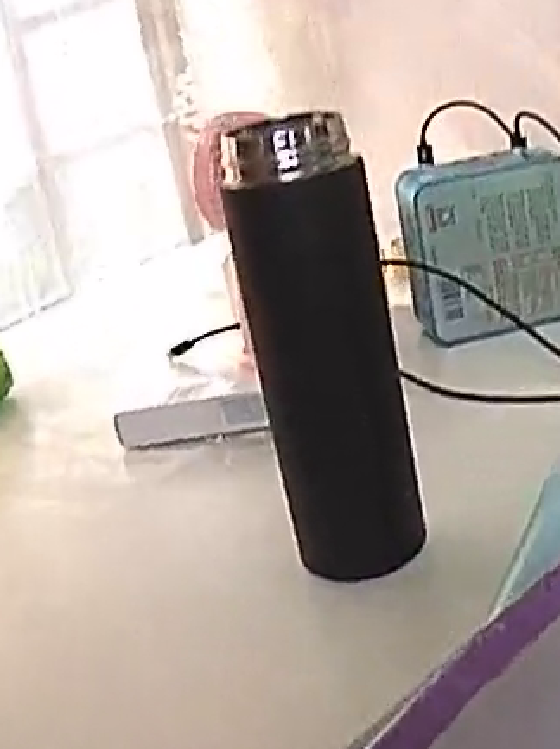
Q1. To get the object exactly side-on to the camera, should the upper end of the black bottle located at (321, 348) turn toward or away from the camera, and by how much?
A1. turn it 22 degrees away from the camera

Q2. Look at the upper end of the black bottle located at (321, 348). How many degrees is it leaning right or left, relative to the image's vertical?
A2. 11 degrees left

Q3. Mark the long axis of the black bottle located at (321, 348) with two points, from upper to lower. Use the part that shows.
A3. (276, 117) and (369, 578)

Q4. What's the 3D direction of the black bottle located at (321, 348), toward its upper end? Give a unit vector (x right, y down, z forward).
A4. (-0.20, -0.91, -0.37)

